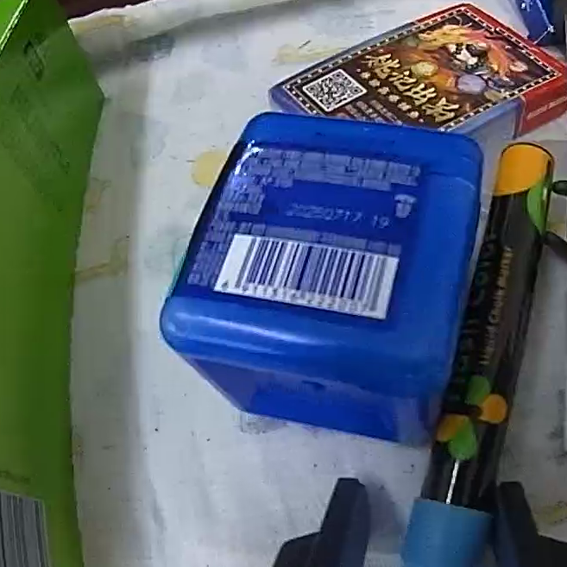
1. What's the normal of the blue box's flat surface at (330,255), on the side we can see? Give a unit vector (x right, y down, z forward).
[-0.19, -0.46, -0.87]
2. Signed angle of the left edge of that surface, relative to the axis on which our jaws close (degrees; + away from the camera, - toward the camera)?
-4
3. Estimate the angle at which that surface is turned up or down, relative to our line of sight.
up by 30°
